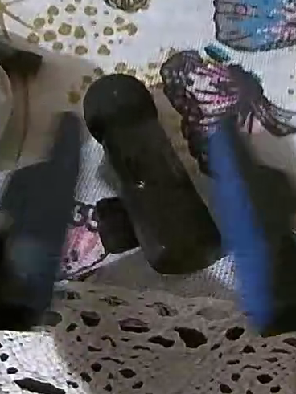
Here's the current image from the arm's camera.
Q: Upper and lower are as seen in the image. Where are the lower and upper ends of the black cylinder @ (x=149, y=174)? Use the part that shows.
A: (x=195, y=272) and (x=104, y=74)
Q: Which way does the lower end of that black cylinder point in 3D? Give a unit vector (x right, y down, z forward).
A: (0.32, 0.75, -0.58)
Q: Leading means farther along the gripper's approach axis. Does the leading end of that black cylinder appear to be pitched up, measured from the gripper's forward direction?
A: Yes.
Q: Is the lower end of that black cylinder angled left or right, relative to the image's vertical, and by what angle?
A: Right by 25°.
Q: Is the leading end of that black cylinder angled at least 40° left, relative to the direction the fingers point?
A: No.
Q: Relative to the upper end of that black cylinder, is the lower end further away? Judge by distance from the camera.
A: No.
